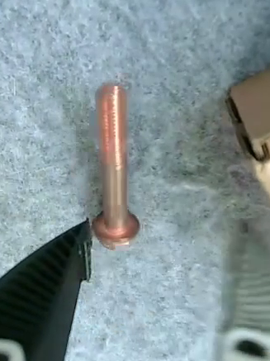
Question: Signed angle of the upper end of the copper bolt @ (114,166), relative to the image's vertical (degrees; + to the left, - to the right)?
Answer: 2

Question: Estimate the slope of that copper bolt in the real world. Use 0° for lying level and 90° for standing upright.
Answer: 2°

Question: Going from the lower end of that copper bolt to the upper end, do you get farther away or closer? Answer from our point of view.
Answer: closer

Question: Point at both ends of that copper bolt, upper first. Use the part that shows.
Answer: (111,83) and (117,248)

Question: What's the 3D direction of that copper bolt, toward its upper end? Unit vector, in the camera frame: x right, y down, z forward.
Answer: (-0.01, -0.90, -0.43)

